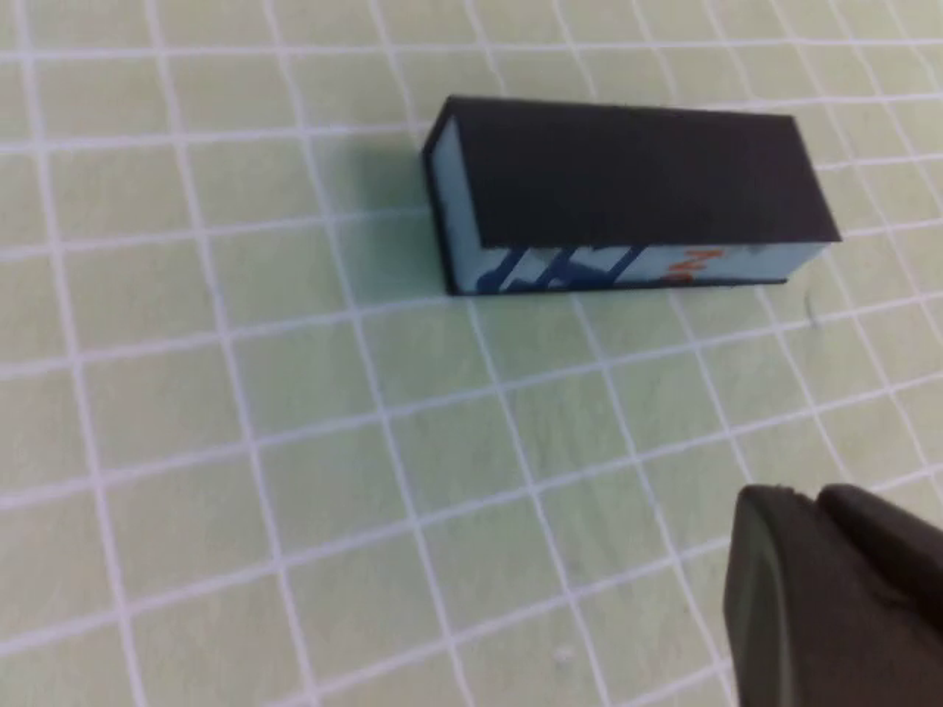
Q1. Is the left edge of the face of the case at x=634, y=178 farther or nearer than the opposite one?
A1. Nearer.

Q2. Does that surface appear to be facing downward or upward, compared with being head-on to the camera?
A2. Up.

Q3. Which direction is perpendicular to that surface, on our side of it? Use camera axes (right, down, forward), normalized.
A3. (0.34, -0.39, -0.85)

